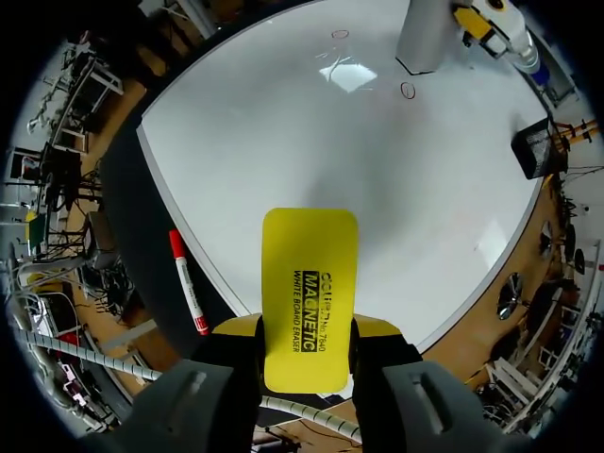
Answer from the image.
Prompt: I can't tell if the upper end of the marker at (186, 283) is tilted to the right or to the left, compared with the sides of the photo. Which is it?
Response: to the left

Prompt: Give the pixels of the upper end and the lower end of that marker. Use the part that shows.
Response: (174, 229) and (204, 335)

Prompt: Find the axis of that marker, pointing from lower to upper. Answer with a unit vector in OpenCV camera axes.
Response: x=-0.26, y=-0.96, z=0.06

